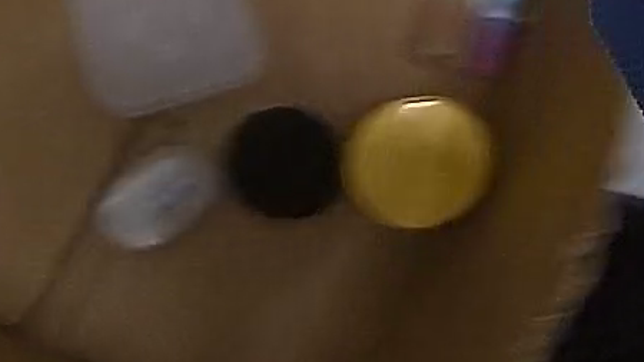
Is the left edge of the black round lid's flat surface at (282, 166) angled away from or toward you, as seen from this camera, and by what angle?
4° away
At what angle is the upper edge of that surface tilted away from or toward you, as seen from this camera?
2° away
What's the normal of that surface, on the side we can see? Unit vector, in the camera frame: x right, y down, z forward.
x=-0.02, y=-0.02, z=-1.00
